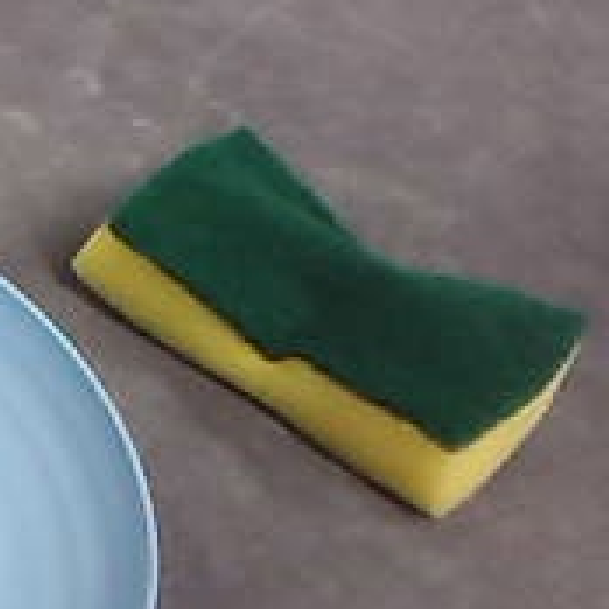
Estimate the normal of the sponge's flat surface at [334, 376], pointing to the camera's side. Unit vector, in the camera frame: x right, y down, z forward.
(-0.42, 0.27, -0.87)
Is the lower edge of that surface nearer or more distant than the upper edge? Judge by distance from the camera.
more distant
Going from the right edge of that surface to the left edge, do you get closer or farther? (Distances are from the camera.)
farther
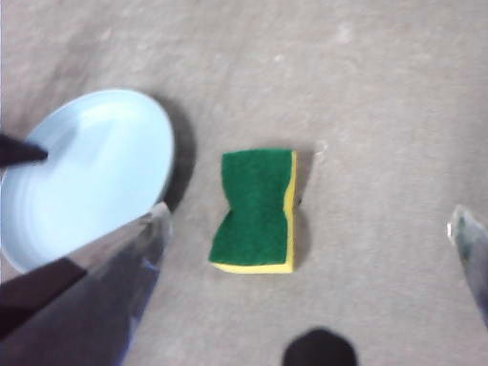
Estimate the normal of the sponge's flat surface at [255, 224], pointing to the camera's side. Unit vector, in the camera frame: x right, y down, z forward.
(-0.25, -0.37, -0.90)
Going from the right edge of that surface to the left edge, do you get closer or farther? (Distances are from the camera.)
farther
